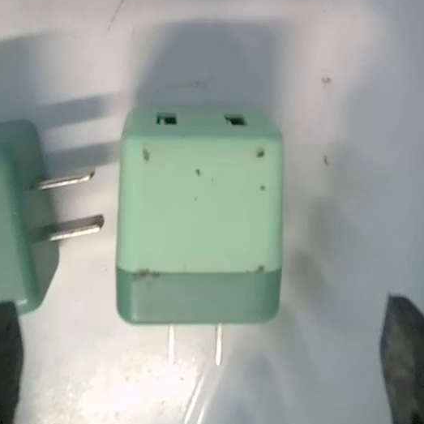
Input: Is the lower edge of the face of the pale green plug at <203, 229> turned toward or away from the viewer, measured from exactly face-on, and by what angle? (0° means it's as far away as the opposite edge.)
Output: 21° away from the viewer
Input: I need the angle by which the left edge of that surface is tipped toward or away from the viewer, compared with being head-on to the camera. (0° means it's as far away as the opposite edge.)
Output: 4° toward the viewer
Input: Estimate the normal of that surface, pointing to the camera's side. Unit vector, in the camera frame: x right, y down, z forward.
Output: (0.07, 0.34, -0.94)
